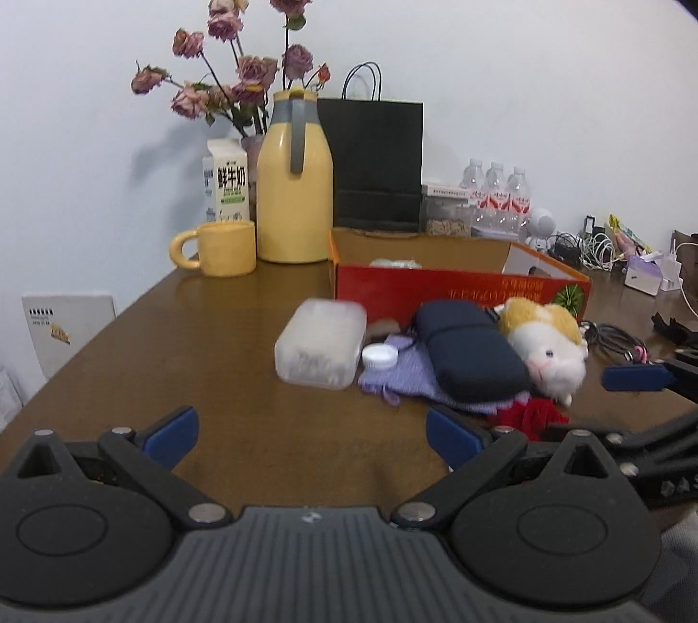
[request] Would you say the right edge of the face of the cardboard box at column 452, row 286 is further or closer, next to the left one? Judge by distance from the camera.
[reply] further
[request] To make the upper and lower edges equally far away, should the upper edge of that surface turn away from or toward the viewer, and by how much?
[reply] turn it away from the viewer by 21°
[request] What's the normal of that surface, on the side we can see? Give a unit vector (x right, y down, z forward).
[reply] x=0.09, y=0.40, z=-0.91
